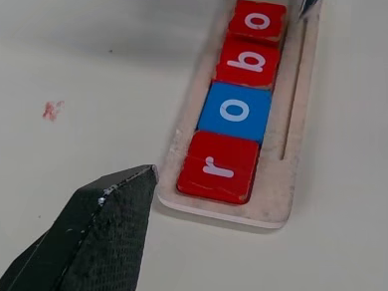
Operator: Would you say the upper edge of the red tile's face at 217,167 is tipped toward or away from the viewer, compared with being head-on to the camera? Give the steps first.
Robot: Normal (right, down, forward): [-0.05, -0.53, -0.85]
Result: Away
